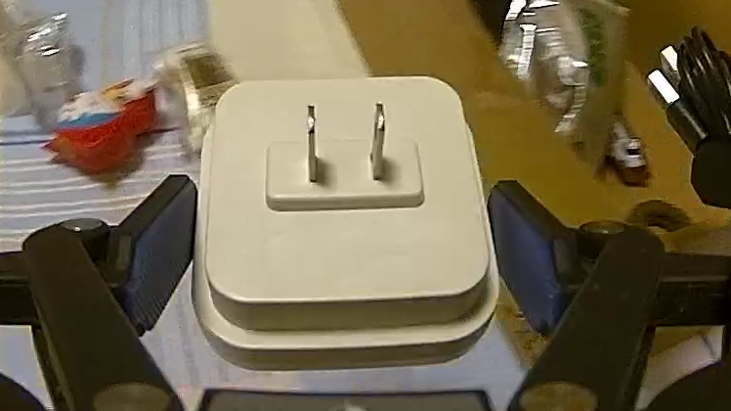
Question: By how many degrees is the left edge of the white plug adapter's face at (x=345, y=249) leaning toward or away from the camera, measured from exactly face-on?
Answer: 1 deg toward

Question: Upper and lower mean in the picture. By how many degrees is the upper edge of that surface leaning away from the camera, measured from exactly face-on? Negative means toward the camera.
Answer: 29

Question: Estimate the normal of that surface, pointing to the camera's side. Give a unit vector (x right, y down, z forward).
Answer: x=0.04, y=-0.54, z=-0.84

